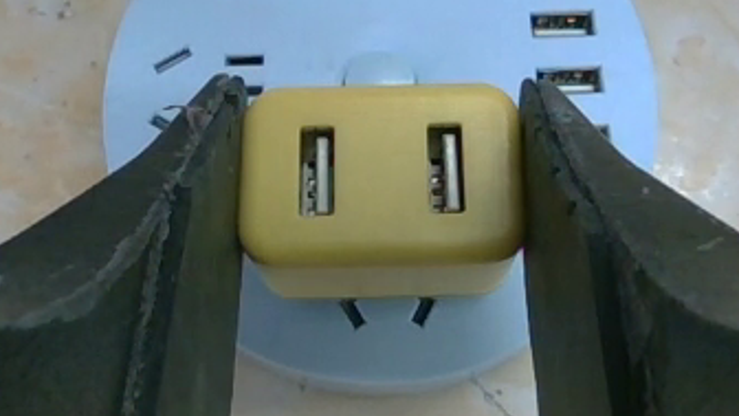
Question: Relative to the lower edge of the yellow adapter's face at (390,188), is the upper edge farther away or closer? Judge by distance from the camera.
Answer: Farther away

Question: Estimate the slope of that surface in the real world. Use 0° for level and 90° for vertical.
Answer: 2 degrees

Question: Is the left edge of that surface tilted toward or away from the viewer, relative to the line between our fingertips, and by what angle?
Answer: 0 degrees

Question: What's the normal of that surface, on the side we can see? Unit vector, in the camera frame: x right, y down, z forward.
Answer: (-0.01, -0.18, -0.98)

